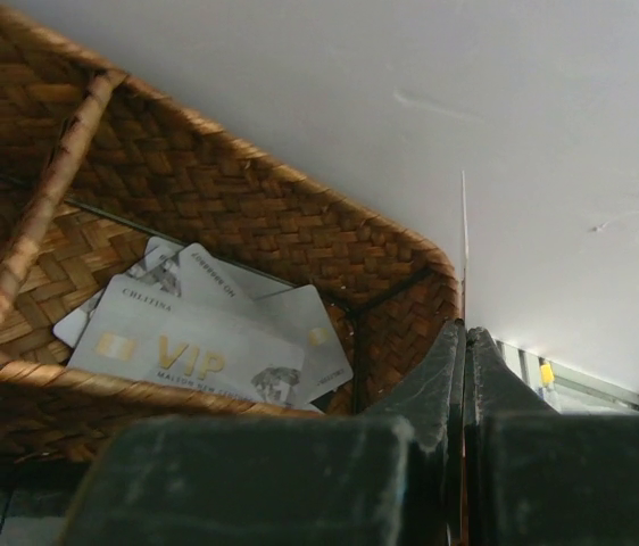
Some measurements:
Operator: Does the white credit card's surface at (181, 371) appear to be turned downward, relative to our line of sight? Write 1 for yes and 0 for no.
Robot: 0
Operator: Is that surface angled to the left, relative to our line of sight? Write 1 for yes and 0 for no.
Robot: 0
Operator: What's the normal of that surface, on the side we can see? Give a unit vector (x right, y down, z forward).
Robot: x=0.59, y=-0.33, z=-0.73
